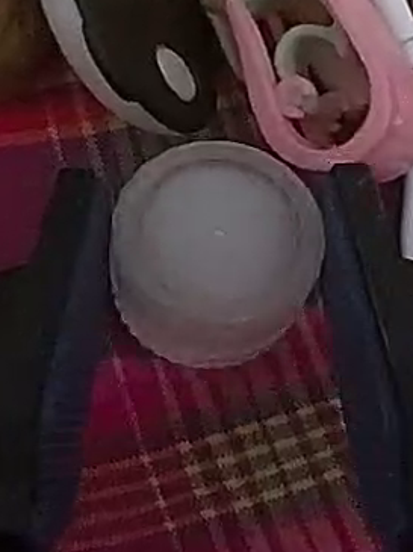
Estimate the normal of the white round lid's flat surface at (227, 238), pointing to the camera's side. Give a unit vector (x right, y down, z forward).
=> [0.21, -0.24, -0.95]
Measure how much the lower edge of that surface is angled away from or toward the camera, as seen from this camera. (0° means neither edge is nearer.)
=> toward by 17°
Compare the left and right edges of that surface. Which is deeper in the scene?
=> right
